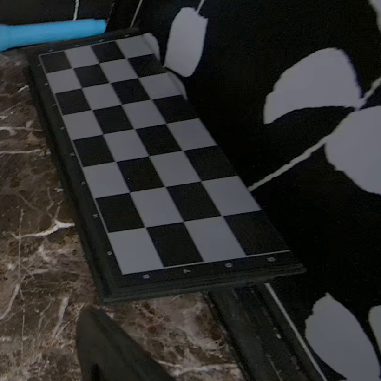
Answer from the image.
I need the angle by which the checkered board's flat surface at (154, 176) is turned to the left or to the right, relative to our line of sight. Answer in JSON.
{"direction": "right", "degrees": 24}
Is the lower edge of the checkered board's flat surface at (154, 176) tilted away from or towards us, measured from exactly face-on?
Towards
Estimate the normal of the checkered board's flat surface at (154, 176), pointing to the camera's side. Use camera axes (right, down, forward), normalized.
(0.41, -0.47, -0.78)
